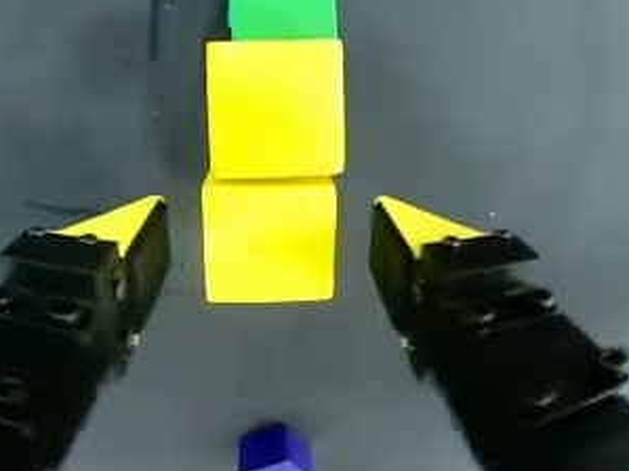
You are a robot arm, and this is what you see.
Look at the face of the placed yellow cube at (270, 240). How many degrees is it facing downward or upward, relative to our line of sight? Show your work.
Normal (right, down, forward): (0.12, 0.37, -0.92)
Result: Down by 22 deg
